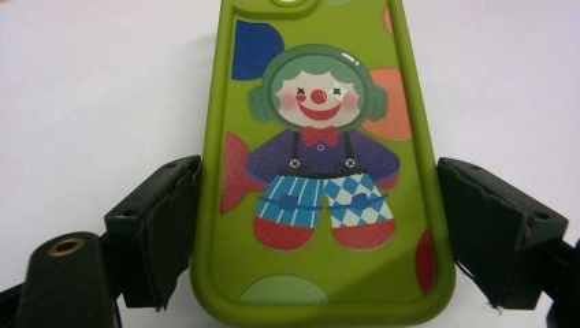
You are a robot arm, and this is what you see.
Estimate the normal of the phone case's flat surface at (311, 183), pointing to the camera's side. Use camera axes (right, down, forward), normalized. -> (0.02, -0.37, -0.93)
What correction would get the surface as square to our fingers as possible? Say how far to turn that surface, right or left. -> turn it 1° left
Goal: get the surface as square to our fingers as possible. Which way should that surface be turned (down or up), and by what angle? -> turn it 39° down
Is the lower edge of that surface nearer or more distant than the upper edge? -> nearer
